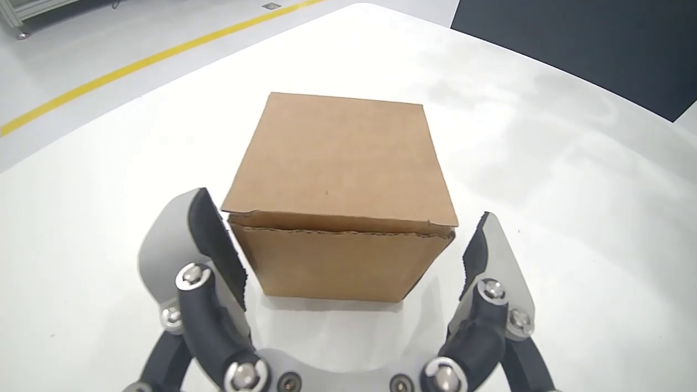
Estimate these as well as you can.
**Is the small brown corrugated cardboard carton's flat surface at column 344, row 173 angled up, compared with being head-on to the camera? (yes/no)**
yes

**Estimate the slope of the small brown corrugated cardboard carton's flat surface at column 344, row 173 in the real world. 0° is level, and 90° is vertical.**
3 degrees

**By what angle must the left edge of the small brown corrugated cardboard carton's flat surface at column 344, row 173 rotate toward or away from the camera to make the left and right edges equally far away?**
turn it away from the camera by 5 degrees

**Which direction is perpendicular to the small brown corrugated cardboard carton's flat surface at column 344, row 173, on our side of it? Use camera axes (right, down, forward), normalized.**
[0.08, -0.64, -0.76]

